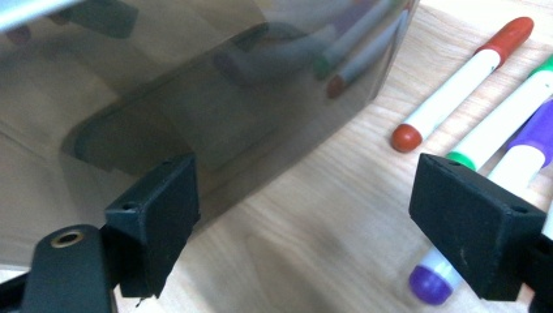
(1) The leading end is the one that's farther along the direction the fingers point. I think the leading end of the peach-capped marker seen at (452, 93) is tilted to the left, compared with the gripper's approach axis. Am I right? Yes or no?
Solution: No
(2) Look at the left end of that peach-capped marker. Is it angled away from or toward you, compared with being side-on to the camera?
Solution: Toward me
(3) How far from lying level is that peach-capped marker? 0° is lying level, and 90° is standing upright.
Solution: 1 deg
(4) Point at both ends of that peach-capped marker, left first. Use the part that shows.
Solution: (395, 148) and (529, 18)
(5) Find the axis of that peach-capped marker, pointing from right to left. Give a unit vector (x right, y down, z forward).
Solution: [-0.74, 0.61, -0.27]
